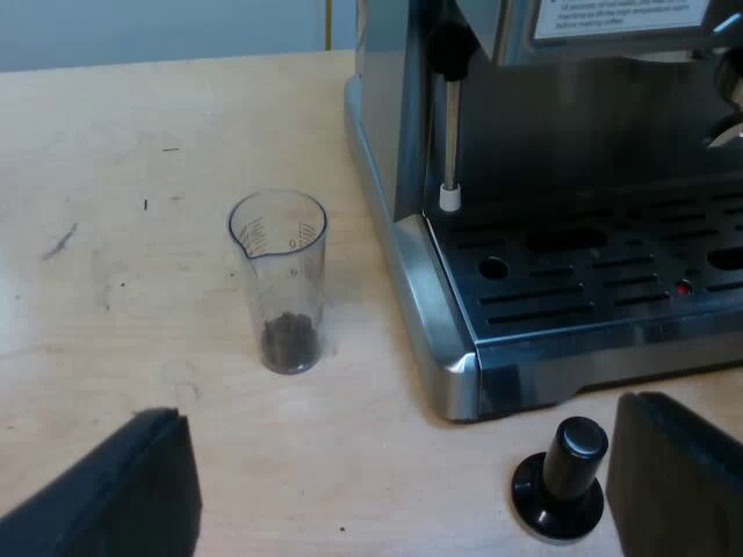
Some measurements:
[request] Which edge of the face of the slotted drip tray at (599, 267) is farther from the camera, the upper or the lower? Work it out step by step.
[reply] Normal (right, down, forward): [0.04, -0.68, -0.73]
Result: The upper edge
